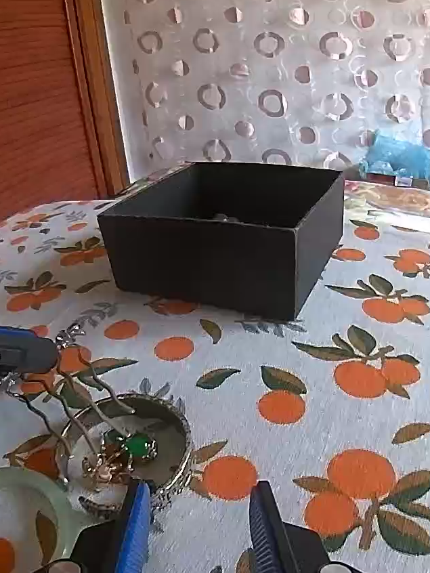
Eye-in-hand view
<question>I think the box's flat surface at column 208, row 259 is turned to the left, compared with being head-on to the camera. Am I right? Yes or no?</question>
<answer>Yes.</answer>
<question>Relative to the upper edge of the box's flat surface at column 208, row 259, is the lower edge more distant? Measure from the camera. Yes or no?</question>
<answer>Yes.</answer>
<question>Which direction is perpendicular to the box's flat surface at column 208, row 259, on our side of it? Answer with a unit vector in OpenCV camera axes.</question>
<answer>(-0.44, 0.50, -0.75)</answer>
